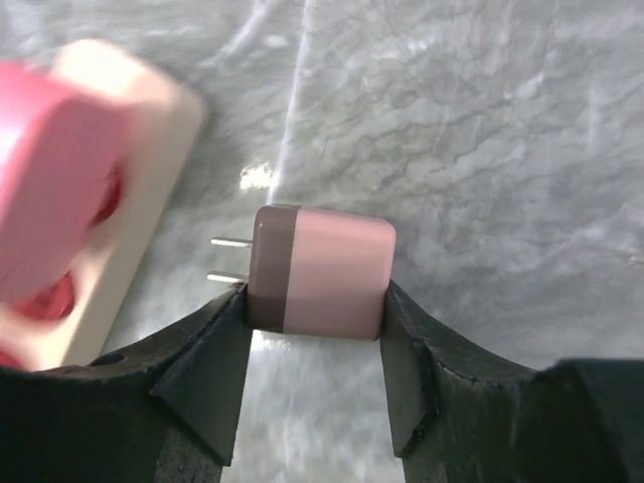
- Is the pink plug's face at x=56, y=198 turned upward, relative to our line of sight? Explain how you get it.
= Normal (right, down, forward): x=0.88, y=0.45, z=0.16
Result: Nope.
